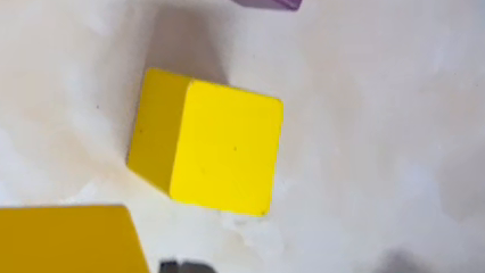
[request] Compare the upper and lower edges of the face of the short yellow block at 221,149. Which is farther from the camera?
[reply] the lower edge
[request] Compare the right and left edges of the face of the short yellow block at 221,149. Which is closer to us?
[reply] the left edge
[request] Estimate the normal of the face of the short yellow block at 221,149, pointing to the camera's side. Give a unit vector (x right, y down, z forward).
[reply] [0.50, 0.17, -0.85]
